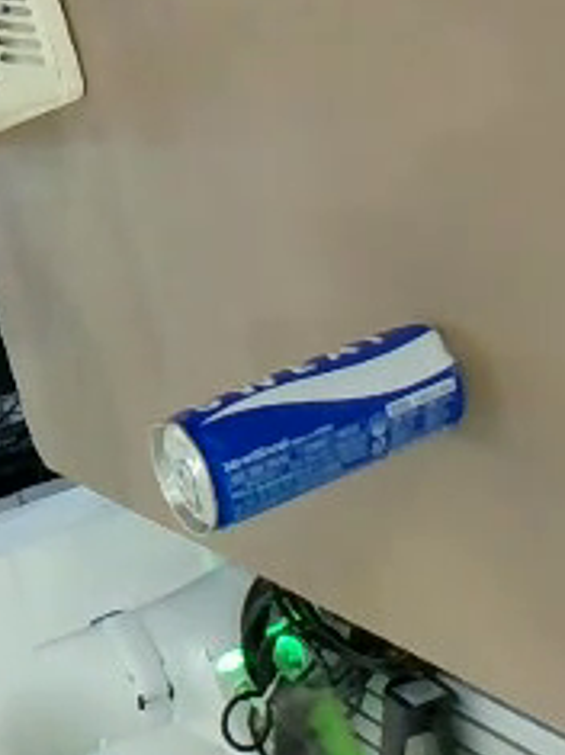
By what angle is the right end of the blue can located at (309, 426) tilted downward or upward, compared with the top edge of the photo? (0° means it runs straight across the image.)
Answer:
upward by 24°
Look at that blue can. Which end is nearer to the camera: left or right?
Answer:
the left end
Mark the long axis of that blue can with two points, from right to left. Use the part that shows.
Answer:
(453, 359) and (163, 491)
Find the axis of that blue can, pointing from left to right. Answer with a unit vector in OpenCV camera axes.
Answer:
[0.82, -0.35, 0.44]
